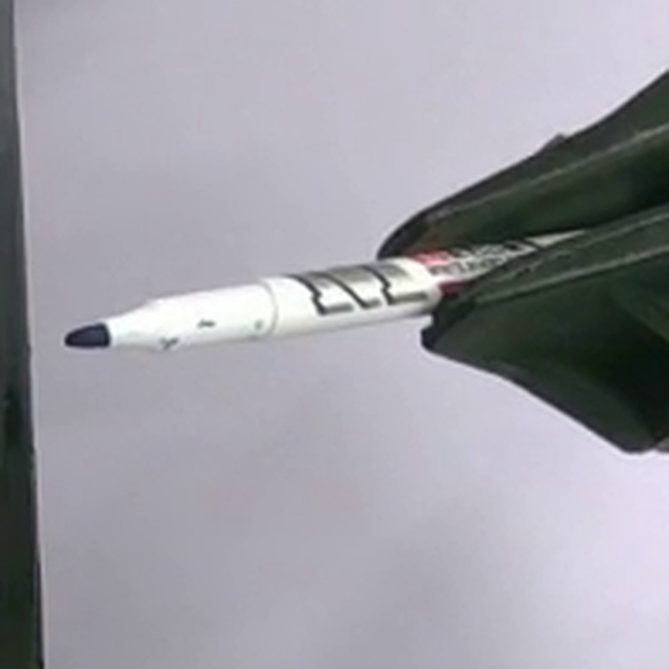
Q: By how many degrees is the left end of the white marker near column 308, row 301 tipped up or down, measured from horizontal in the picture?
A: 11° down
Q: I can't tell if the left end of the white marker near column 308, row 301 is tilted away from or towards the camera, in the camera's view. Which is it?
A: towards
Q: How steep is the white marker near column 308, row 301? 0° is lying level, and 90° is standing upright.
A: 45°
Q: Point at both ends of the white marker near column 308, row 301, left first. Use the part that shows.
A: column 67, row 347 and column 566, row 252
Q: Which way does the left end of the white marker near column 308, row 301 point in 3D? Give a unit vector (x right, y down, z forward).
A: (-0.76, 0.14, -0.63)
